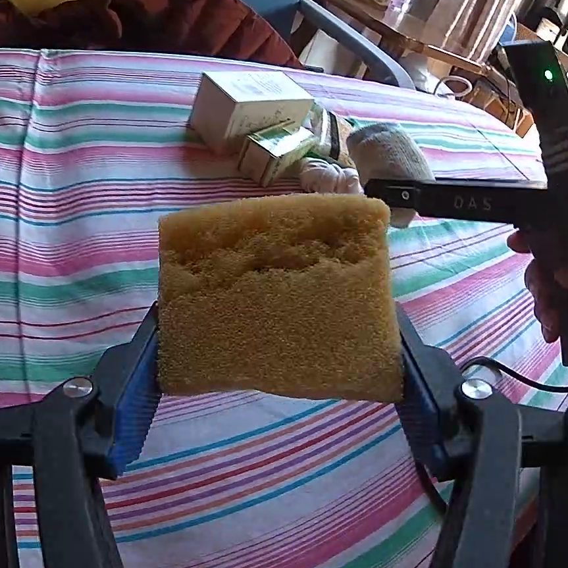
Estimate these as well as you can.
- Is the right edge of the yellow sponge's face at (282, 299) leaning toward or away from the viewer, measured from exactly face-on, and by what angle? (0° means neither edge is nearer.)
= 7° toward the viewer
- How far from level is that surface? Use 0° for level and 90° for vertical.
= 35°
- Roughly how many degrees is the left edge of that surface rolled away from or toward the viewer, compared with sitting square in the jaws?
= 9° away from the viewer
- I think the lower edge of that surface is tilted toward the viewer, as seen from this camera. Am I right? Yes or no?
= Yes
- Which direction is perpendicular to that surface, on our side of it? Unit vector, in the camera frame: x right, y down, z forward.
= [-0.12, -0.29, -0.95]
